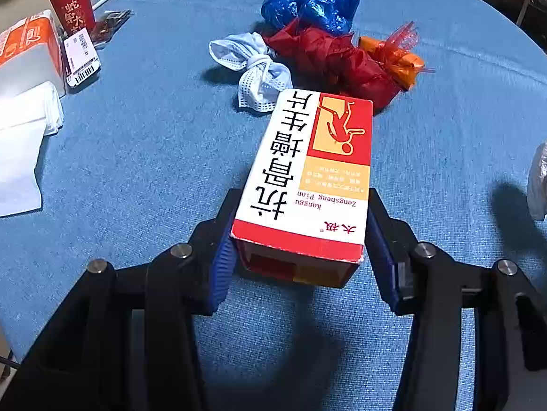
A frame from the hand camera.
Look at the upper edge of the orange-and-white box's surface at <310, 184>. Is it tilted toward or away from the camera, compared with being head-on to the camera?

away

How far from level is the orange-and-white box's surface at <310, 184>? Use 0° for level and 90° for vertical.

1°

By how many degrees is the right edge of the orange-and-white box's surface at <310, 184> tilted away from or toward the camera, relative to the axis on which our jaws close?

away by 1°

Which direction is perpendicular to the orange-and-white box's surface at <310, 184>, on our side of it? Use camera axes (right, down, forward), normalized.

[-0.03, -0.45, -0.89]

